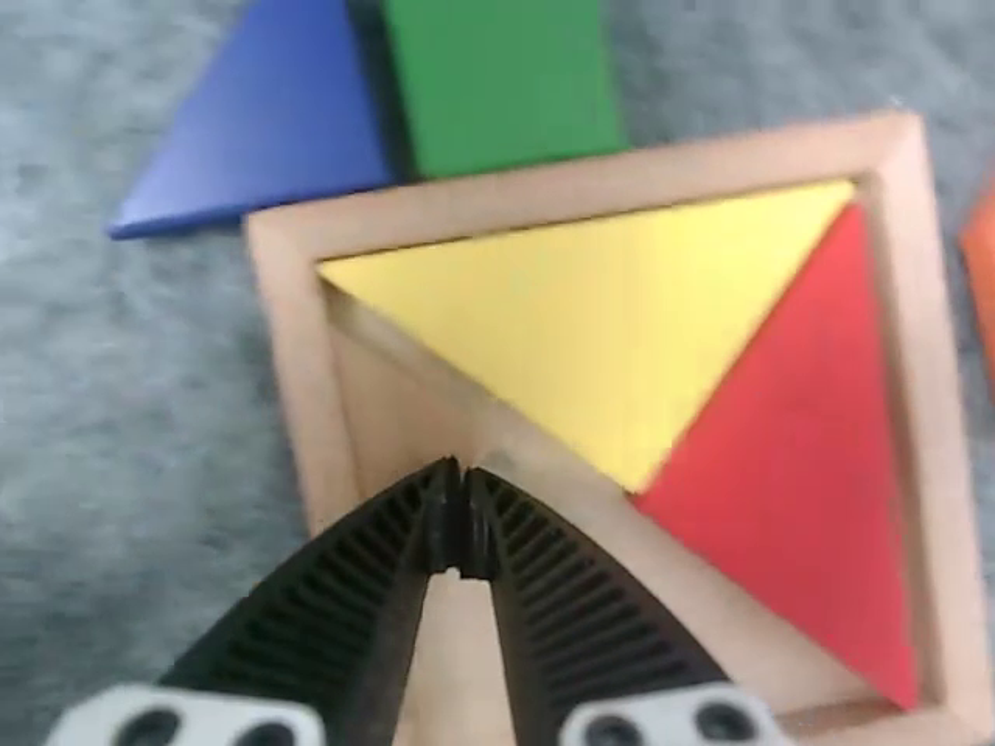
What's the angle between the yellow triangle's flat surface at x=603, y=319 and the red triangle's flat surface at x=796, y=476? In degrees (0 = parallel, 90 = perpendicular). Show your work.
Normal (right, down, forward): [0.09, 0.02, -1.00]
Other normal: [0.09, 0.03, -1.00]
Result: 0°.

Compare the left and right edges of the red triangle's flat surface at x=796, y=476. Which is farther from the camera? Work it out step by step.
Normal (right, down, forward): [0.09, 0.03, -1.00]
Result: The right edge.

